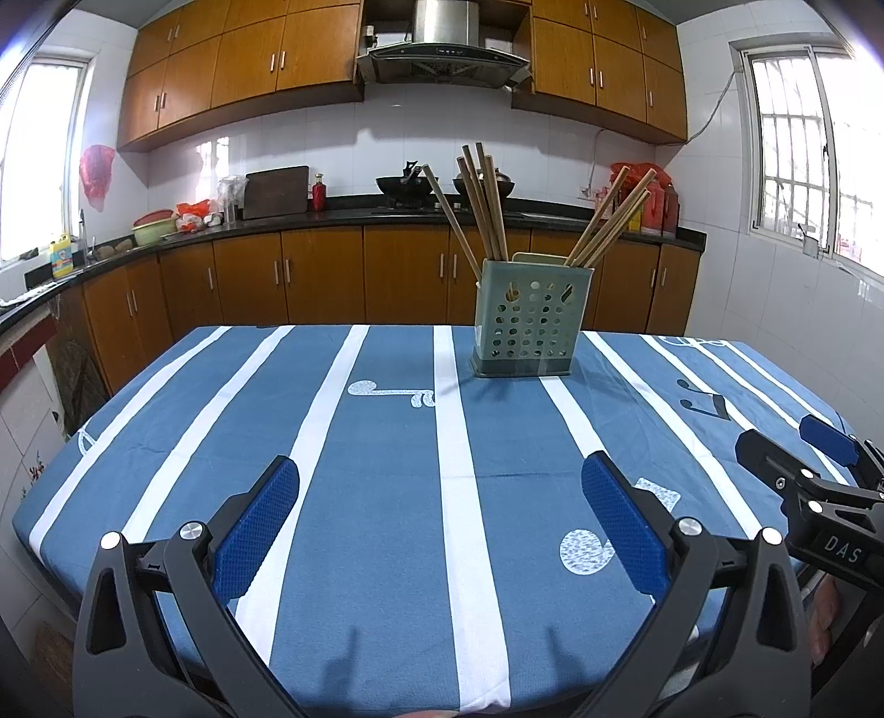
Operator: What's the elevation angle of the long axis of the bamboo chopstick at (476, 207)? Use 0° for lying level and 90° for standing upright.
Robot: 61°.
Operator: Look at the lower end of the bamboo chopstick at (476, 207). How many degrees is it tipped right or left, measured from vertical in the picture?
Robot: 16° right.
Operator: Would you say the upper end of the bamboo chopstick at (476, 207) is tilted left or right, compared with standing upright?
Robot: Left.
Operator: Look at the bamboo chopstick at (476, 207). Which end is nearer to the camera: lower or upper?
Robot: Upper.
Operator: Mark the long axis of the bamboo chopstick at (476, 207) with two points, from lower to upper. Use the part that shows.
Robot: (490, 259) and (461, 156)
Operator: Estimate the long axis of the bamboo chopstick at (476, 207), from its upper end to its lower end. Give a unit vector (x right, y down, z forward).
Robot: (0.30, 0.64, 0.71)
